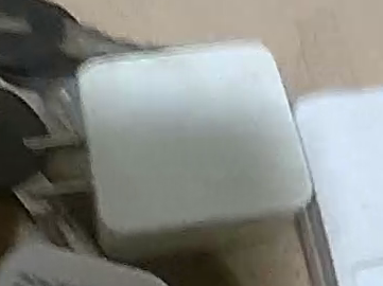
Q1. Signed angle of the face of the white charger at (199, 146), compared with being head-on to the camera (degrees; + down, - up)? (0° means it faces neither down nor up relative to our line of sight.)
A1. -24

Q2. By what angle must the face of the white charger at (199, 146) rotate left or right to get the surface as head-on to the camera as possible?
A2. Turn it left by 8 degrees.

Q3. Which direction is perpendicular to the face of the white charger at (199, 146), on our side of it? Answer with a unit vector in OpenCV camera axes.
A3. x=0.12, y=-0.42, z=-0.90

